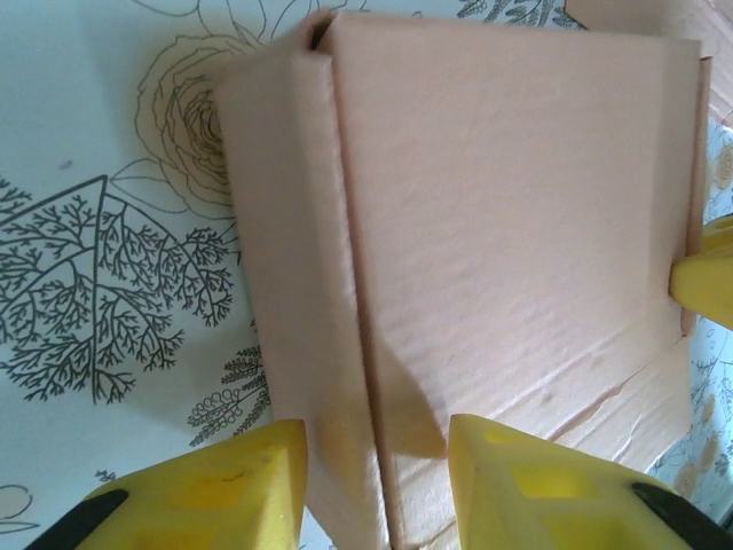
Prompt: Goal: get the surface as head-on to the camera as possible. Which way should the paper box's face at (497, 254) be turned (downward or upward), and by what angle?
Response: Turn it 8° up

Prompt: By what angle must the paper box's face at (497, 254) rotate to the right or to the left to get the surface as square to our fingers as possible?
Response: Turn it 37° left

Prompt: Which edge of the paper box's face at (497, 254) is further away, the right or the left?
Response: Right

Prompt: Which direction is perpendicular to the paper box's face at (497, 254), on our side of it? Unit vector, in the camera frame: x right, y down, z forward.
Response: (0.57, 0.12, -0.81)

